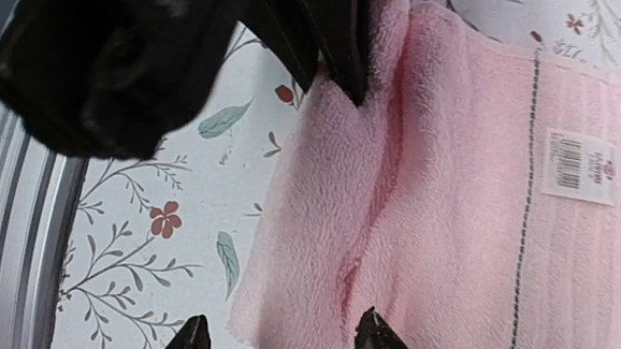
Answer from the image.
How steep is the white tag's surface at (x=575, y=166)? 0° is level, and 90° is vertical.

3°

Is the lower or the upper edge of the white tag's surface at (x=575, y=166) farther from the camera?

upper

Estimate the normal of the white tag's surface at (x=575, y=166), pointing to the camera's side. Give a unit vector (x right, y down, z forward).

(-0.10, -0.20, -0.97)

